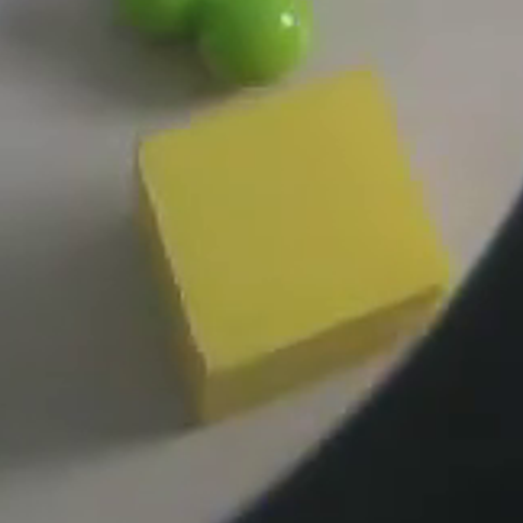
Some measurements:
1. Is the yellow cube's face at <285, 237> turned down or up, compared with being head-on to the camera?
up
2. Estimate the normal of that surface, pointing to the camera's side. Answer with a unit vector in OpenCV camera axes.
x=0.03, y=-0.28, z=-0.96
